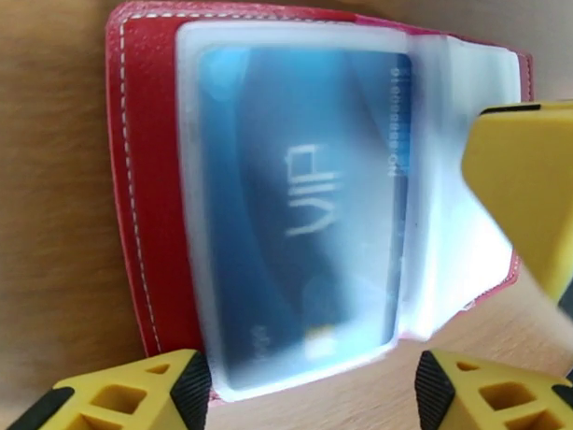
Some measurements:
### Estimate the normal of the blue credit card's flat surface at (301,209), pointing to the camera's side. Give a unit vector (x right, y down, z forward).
[0.38, 0.24, -0.89]

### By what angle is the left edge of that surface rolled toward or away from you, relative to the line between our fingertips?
26° toward.

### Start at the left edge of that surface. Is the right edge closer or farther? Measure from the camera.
Farther.

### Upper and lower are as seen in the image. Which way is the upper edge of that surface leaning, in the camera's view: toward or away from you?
Toward.

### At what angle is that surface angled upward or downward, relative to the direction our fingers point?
19° up.

